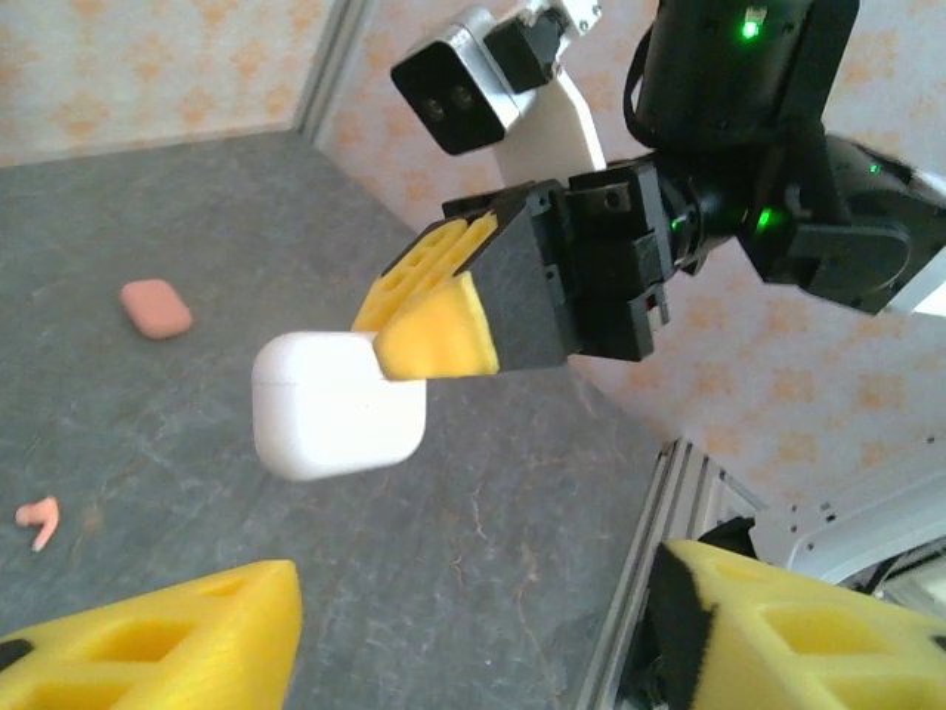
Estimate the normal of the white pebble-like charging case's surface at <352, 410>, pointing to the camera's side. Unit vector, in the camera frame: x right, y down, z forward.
[0.70, 0.07, -0.71]
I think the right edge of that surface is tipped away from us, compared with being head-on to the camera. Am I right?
Yep
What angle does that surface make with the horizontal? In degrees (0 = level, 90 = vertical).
44°
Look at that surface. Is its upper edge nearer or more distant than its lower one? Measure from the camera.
Nearer
